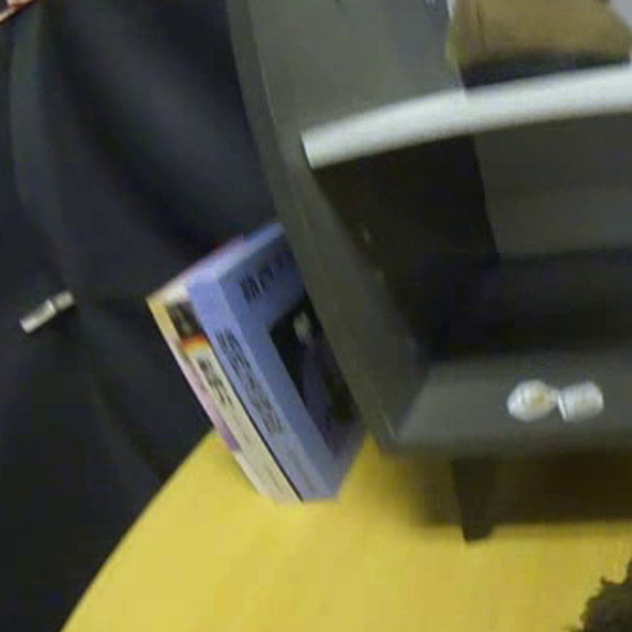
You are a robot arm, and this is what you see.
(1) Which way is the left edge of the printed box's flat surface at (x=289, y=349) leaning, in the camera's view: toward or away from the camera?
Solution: Toward.
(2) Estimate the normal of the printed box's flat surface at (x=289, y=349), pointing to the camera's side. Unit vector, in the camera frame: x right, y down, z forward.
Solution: (0.84, -0.13, -0.53)
